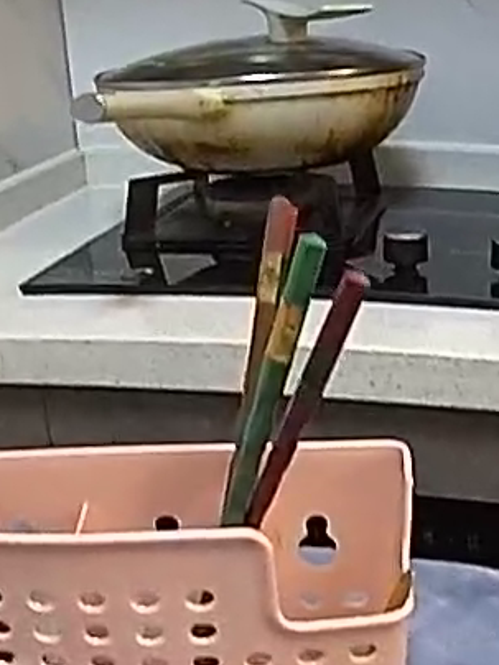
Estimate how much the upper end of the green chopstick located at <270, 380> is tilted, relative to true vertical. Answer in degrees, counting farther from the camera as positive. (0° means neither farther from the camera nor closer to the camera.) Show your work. Ends: upper <314, 234>; lower <226, 526>
Axis, lower to upper (right, down, forward): (0.25, -0.88, -0.41)
Up: (-0.05, -0.94, -0.34)
Result: -5
